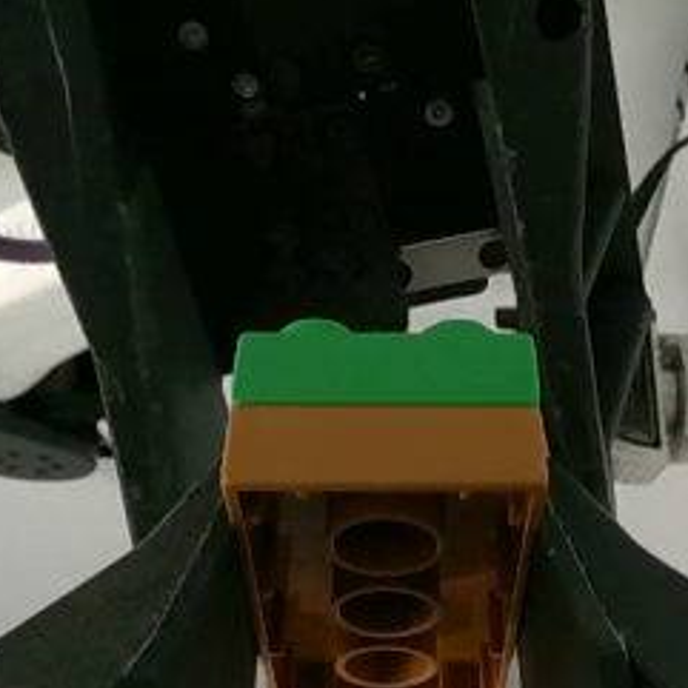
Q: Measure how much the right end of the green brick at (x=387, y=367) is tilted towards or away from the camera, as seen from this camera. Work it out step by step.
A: Ends: right (x=538, y=368); left (x=235, y=365)
Axis, left to right (right, down, forward): x=1.00, y=0.01, z=-0.06
Result: 1 degree towards
